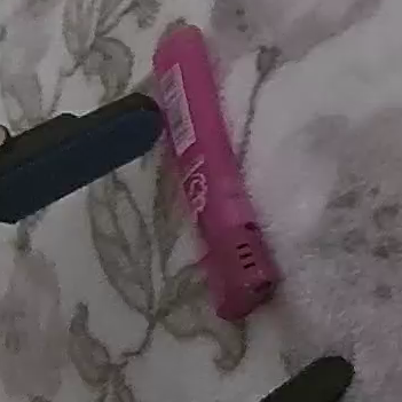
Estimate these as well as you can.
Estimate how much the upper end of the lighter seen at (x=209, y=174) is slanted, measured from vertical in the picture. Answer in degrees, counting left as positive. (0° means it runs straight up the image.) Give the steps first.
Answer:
Ends: upper (x=172, y=29); lower (x=259, y=315)
Result: 17
